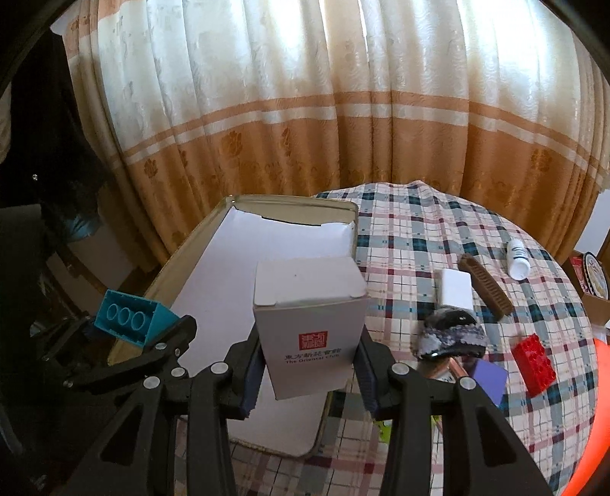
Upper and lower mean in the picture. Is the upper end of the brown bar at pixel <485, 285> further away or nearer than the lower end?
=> Further away
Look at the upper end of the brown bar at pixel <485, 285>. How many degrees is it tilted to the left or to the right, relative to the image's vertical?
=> 35° left
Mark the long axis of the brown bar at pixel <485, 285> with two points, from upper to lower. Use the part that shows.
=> <462, 254> and <506, 317>
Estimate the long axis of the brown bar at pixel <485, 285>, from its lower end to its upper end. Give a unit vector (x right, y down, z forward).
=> x=-0.17, y=-0.64, z=0.75
